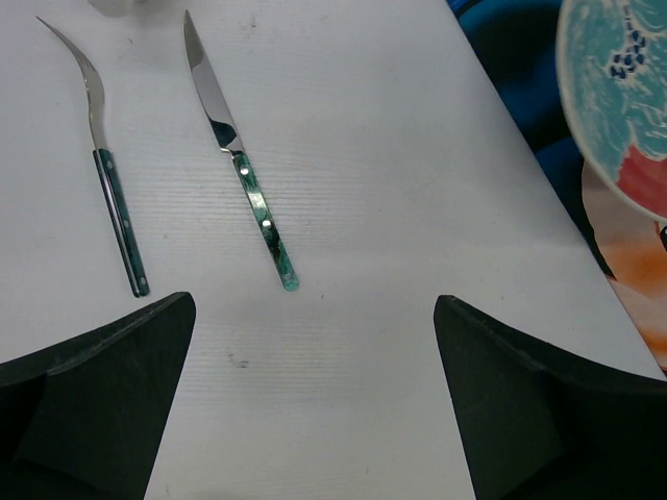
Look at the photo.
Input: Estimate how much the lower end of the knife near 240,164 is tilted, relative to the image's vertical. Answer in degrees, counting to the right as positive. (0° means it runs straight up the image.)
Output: 23
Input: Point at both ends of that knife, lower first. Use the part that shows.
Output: 295,290 and 176,14
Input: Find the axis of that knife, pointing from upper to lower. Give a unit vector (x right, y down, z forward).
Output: (0.39, 0.92, 0.03)
